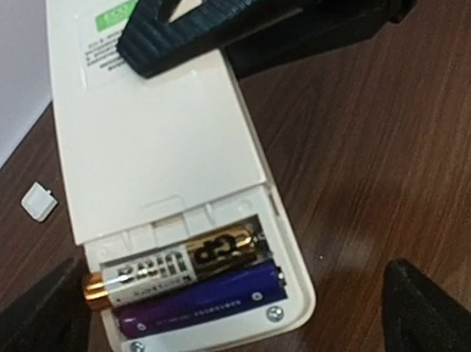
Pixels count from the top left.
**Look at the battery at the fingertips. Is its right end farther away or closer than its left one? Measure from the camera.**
closer

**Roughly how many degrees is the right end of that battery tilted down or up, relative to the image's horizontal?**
up by 17°

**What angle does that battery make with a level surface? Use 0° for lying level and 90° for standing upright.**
2°

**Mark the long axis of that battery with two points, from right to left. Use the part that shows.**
282,275 and 119,326

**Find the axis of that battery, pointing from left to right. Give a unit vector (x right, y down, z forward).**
[0.91, -0.39, -0.16]

